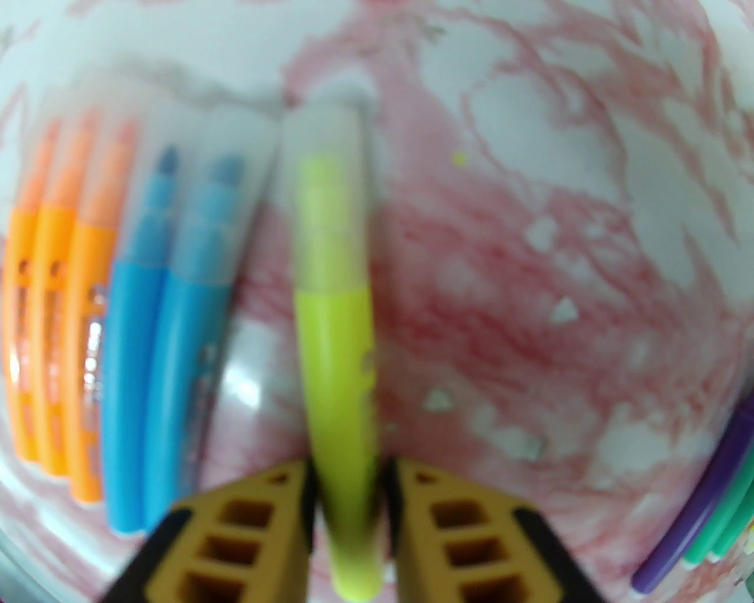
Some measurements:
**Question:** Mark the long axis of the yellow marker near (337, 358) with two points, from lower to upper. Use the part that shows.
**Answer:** (358, 602) and (323, 102)

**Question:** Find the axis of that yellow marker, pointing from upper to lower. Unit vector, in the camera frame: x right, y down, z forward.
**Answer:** (0.05, 0.99, 0.12)

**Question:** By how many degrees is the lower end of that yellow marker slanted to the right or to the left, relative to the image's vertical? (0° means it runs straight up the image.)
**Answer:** 4 deg right.

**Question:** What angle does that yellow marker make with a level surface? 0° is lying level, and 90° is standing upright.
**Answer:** 4 deg.

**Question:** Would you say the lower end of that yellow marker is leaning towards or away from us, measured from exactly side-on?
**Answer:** Away.

